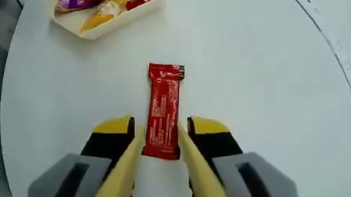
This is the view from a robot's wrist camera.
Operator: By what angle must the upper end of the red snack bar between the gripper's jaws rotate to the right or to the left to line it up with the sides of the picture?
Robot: Turn it 3 degrees left.
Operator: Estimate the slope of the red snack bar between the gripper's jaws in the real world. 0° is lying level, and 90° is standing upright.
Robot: 2 degrees.
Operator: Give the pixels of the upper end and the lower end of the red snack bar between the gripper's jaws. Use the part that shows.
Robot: (165, 63) and (160, 159)
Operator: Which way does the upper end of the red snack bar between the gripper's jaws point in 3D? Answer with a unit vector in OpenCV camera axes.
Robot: [0.02, -0.98, 0.21]
